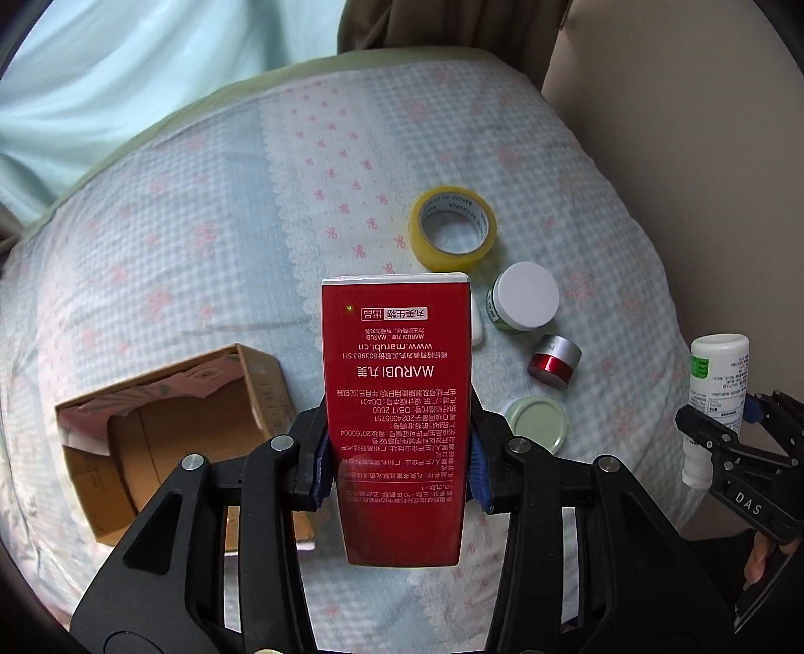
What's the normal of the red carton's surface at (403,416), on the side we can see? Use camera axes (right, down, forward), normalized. (-0.03, 0.05, -1.00)
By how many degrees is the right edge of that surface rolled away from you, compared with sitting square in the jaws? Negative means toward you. -2
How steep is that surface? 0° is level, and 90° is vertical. 15°
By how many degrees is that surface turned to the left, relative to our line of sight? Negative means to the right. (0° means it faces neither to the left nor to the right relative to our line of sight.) 1
